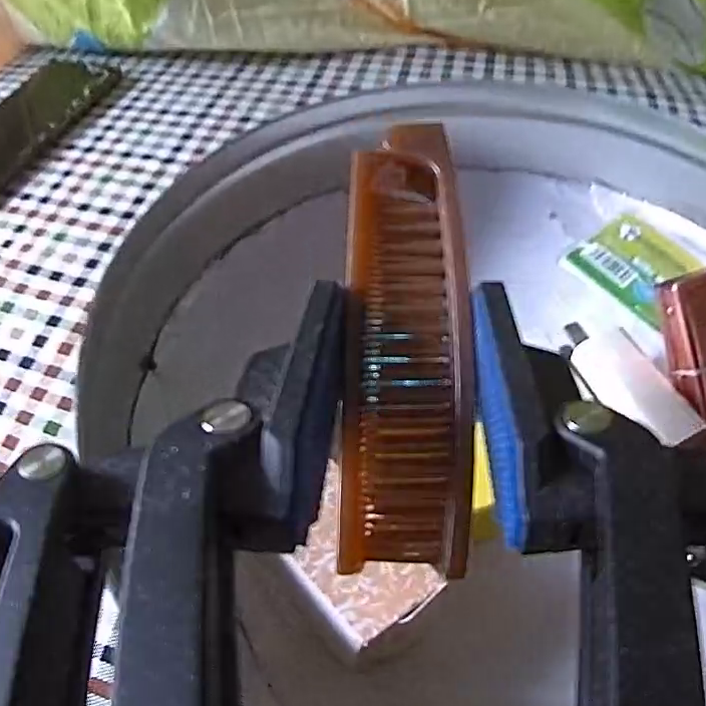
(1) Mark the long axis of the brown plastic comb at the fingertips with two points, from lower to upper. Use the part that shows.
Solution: column 410, row 579 and column 404, row 125
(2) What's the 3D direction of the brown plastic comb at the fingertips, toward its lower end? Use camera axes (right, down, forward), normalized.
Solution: x=-0.02, y=0.97, z=-0.23
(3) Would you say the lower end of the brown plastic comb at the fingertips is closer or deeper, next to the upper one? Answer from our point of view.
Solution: closer
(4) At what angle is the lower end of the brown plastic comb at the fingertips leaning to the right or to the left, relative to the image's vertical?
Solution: to the right by 1 degree
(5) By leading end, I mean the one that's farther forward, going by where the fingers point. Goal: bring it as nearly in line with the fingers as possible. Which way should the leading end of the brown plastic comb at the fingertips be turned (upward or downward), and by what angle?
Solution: turn it downward by 42 degrees
